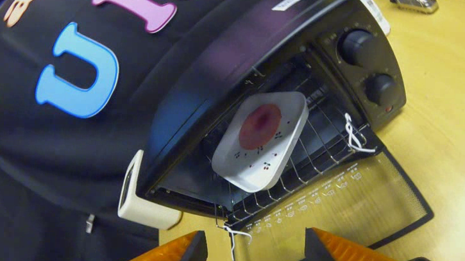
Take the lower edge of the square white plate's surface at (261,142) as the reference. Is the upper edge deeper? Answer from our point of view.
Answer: Yes.
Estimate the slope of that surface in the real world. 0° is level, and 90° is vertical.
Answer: 4 deg.
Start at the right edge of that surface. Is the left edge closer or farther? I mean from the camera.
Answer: Farther.
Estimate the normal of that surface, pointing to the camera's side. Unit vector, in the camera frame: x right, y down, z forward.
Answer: (-0.70, -0.47, -0.53)
